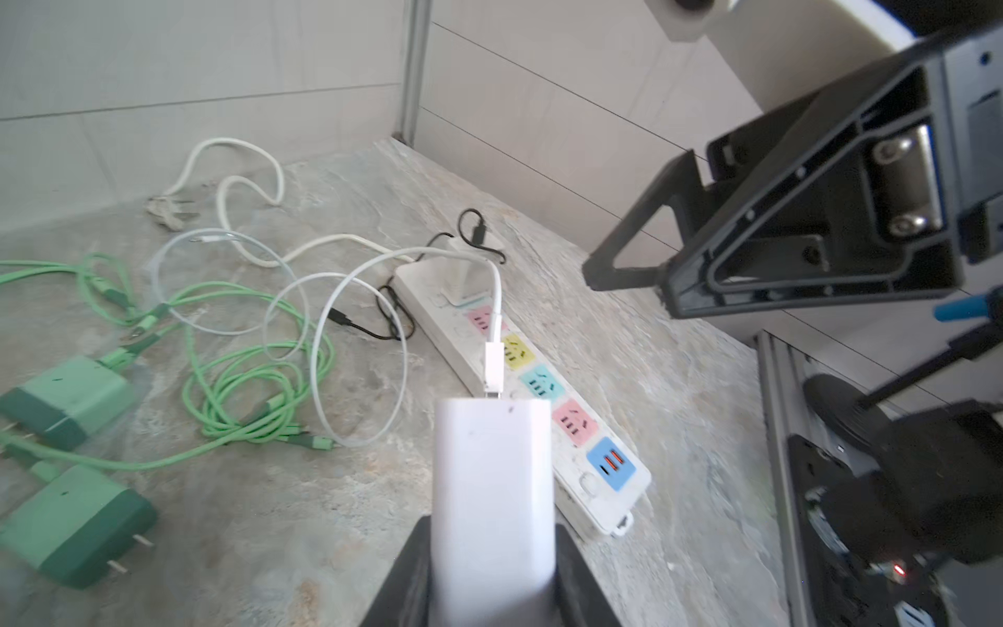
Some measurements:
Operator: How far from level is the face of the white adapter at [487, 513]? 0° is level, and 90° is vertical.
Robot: 36 deg
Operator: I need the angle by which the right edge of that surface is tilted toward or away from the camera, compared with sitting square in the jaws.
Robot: 0 deg
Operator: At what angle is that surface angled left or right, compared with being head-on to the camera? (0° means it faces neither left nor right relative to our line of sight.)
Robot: 1 deg right
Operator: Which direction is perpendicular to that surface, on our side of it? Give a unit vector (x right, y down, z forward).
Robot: x=0.05, y=-0.26, z=-0.97
